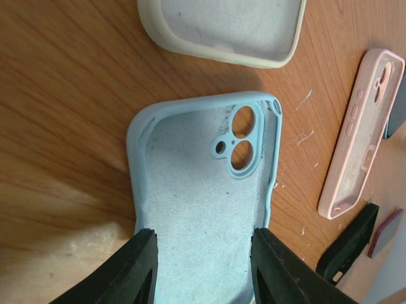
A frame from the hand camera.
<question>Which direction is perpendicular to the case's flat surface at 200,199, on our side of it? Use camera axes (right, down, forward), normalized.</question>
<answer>x=0.59, y=0.29, z=-0.75</answer>
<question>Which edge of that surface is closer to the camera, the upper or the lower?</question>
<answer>Upper</answer>
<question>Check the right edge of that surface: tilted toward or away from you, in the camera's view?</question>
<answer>Away</answer>
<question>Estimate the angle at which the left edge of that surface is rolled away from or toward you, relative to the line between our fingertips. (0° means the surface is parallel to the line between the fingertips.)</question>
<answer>Toward by 36 degrees</answer>
